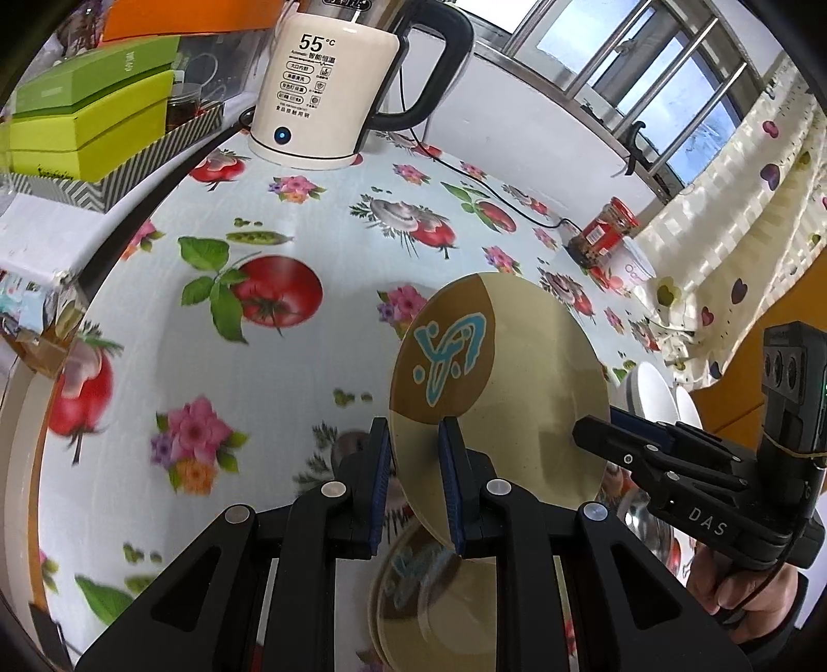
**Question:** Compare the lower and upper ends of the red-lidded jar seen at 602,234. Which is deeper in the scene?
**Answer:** lower

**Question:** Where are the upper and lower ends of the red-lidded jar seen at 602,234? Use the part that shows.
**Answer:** 627,207 and 577,262

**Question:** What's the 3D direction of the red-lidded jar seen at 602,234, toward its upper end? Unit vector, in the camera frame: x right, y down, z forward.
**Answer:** (0.39, -0.55, -0.74)

